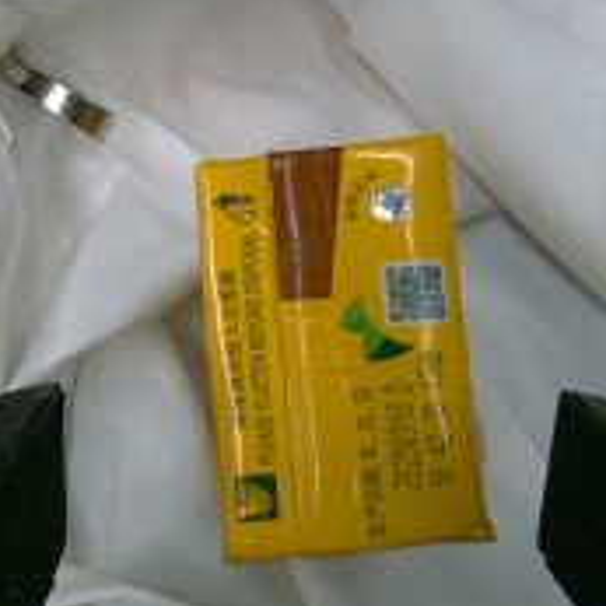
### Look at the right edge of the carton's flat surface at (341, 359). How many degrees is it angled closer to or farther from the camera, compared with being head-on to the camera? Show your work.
Normal (right, down, forward): x=0.02, y=-0.23, z=-0.97
Result: Farther by 4 degrees.

